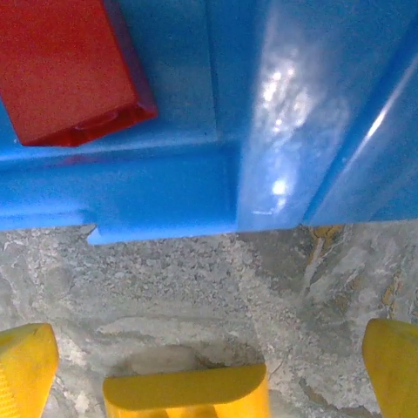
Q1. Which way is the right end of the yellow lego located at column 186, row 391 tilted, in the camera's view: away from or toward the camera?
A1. toward

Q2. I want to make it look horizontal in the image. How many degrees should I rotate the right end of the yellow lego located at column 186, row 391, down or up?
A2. turn it 2° down

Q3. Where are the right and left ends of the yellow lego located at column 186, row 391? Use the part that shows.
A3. column 268, row 389 and column 102, row 393

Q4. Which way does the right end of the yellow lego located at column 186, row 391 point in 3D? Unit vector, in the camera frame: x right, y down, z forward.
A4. (0.99, -0.09, -0.10)

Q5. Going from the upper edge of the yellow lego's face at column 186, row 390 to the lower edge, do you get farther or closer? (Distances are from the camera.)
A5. closer

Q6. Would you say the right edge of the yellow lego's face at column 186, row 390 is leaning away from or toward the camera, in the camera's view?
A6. toward

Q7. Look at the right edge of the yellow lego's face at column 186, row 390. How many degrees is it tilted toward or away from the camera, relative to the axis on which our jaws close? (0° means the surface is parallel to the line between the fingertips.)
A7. 5° toward

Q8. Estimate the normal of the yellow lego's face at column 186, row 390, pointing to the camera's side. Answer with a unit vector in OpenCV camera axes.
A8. (-0.11, -0.98, -0.19)

